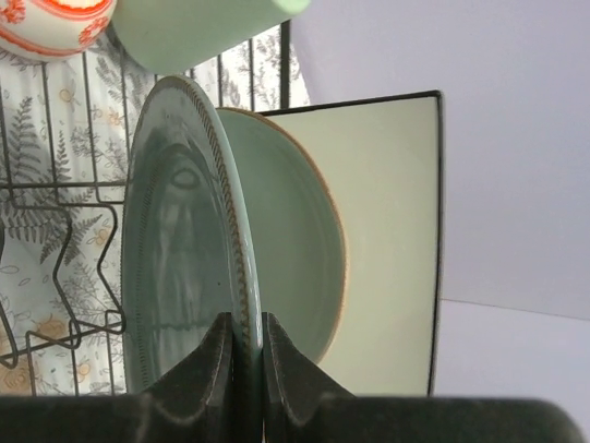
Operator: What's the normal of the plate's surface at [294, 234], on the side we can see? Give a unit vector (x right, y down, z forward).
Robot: x=-0.54, y=0.11, z=-0.84
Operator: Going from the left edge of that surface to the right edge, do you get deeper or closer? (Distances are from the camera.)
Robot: closer
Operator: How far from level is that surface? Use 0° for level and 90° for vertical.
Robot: 89 deg
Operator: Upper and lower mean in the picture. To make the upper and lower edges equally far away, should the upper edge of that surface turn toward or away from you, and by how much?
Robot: turn it 9 deg away from me
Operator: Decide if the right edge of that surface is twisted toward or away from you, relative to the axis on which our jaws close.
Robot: toward
